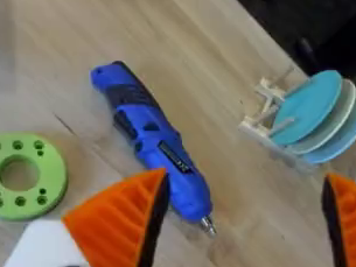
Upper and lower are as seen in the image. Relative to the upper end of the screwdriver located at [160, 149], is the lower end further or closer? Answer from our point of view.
closer
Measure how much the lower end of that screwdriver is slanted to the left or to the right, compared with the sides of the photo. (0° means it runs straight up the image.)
to the right by 34 degrees
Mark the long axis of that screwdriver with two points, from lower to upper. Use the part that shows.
[215, 230] and [102, 63]
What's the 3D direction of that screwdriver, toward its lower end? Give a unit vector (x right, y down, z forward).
x=0.55, y=0.81, z=-0.20
